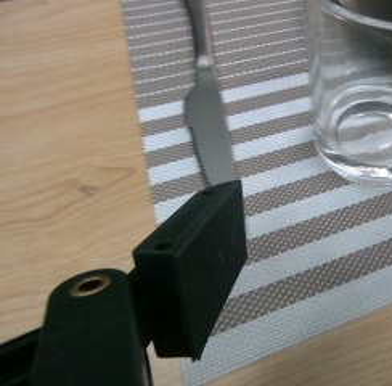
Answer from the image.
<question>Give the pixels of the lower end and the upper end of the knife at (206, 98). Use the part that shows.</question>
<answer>(213, 184) and (198, 0)</answer>
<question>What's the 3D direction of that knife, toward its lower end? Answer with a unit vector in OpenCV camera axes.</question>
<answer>[0.04, 0.82, -0.56]</answer>
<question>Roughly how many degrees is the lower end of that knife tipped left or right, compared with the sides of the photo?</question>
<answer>right by 5 deg</answer>
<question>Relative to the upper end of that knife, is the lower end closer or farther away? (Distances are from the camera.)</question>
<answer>closer</answer>
